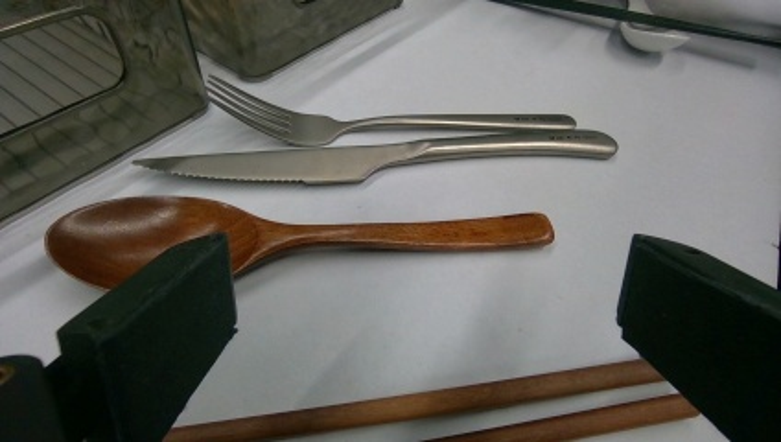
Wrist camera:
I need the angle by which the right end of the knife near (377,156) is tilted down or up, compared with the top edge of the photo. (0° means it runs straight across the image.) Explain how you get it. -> Ends: right (616,137); left (136,178)
Result: 5° up
